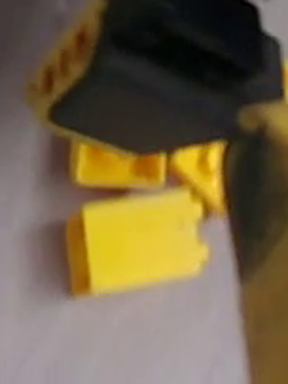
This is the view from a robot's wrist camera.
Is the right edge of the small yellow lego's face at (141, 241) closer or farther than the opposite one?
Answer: farther
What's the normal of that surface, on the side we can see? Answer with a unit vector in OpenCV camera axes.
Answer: [0.30, -0.19, -0.93]
